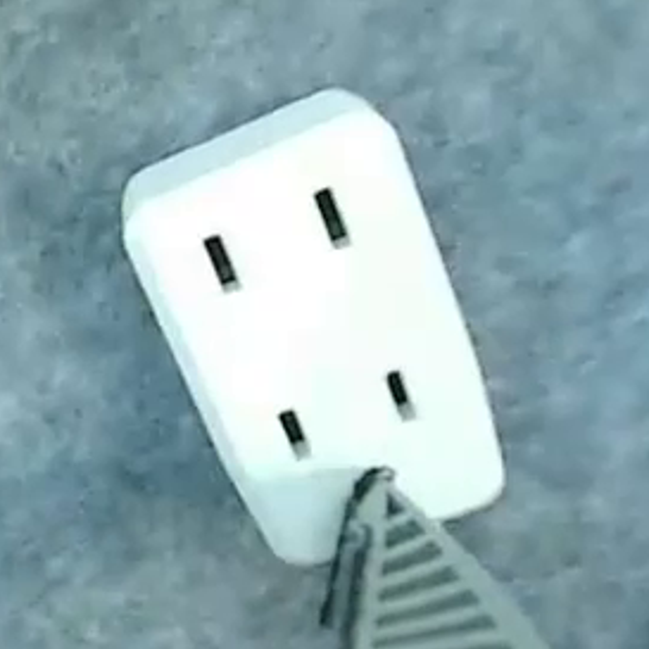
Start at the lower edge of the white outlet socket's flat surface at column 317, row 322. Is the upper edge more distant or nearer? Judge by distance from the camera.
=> Nearer
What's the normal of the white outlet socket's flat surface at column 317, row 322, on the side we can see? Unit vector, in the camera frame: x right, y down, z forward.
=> (0.20, 0.30, -0.93)
